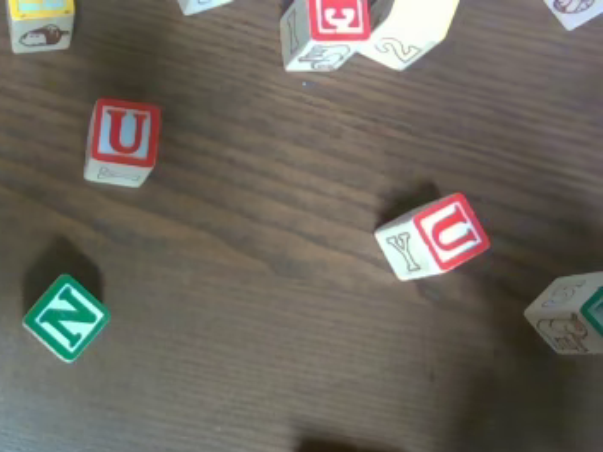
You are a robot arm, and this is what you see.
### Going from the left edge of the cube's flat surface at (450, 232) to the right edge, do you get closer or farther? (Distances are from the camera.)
farther

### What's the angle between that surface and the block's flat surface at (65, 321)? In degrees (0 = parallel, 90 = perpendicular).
1 deg

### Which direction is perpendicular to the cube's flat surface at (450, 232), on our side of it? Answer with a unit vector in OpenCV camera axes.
[0.43, -0.20, -0.88]

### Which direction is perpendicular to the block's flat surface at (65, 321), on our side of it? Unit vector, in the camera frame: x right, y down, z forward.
[0.44, -0.21, -0.87]

